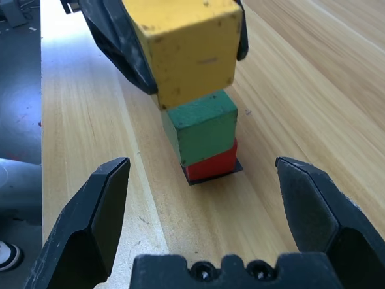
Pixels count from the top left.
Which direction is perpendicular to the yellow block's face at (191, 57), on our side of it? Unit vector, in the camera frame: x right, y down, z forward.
x=0.37, y=0.68, z=-0.63
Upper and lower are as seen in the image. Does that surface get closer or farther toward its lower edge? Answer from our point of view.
Farther.
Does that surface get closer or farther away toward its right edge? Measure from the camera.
Farther away.
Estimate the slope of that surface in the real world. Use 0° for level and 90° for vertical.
86°.
